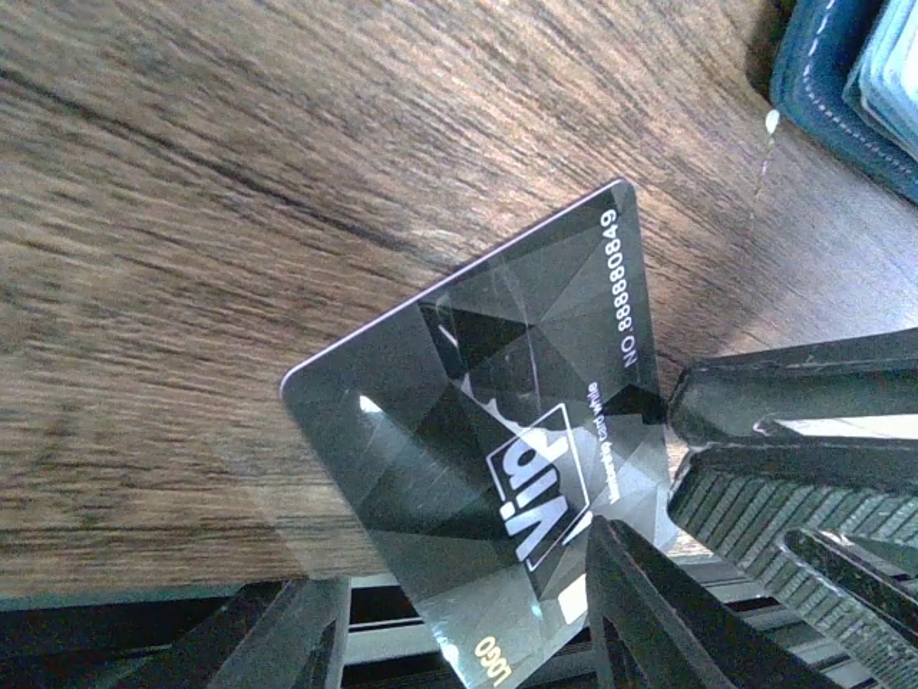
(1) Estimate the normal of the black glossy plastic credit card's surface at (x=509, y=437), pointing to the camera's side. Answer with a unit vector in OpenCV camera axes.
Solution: (0.51, 0.35, -0.79)
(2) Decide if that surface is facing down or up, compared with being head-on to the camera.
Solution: Down.
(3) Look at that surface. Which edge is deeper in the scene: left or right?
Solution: Right.
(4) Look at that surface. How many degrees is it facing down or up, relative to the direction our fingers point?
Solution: 0°.
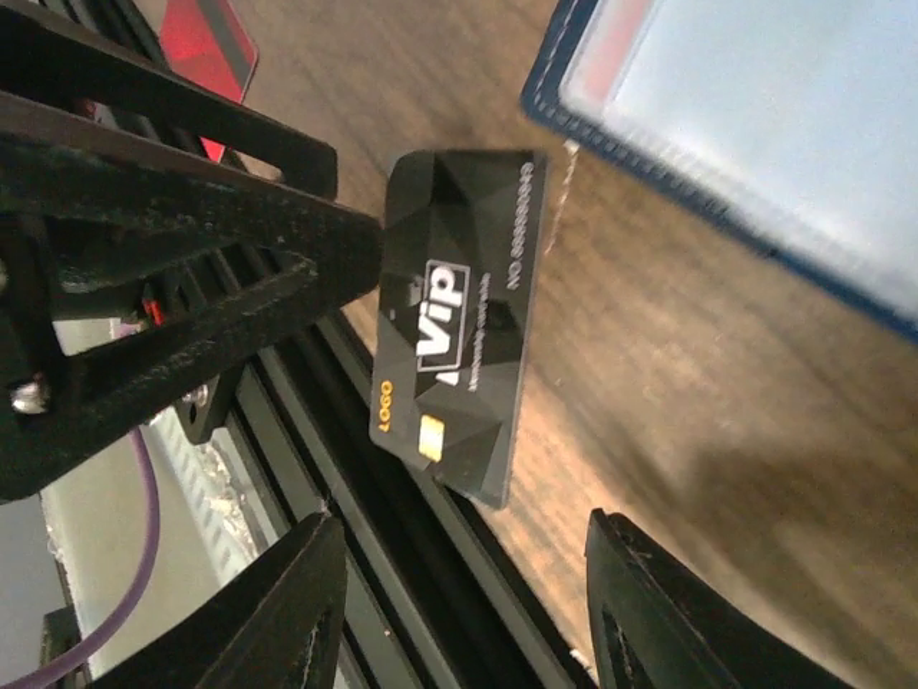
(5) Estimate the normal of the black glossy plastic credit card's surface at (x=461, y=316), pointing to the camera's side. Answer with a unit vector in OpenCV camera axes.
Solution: (-0.70, 0.10, -0.71)
